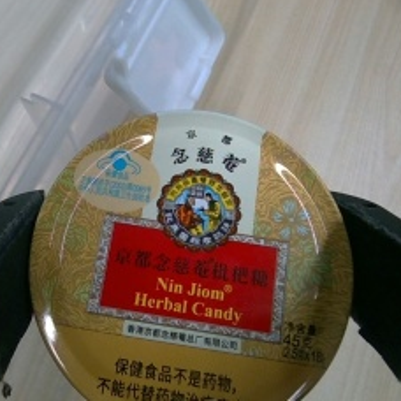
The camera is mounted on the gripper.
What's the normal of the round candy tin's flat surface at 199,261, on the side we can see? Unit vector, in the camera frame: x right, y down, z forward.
[0.10, -0.14, -0.98]
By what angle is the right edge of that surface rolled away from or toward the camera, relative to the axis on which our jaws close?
2 degrees toward
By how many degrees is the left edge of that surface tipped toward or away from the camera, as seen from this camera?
6 degrees toward
